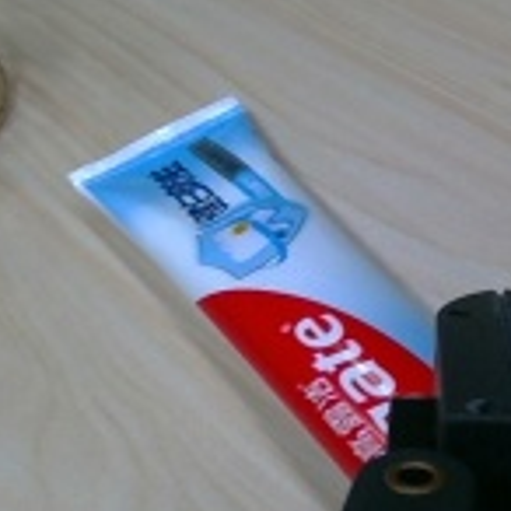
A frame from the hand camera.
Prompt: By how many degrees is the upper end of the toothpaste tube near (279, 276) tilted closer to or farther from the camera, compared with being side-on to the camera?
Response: 48 deg farther from the camera

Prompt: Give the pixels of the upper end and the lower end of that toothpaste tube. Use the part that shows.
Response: (137, 120) and (412, 422)

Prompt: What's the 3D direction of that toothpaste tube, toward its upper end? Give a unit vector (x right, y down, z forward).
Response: [-0.46, -0.52, 0.72]

